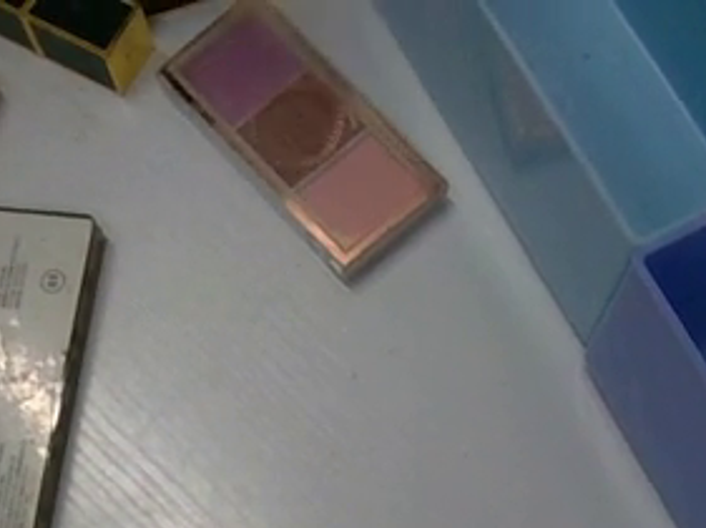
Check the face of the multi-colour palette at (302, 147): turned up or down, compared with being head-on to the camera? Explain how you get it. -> Normal (right, down, forward): x=-0.04, y=-0.46, z=-0.89
Result: up
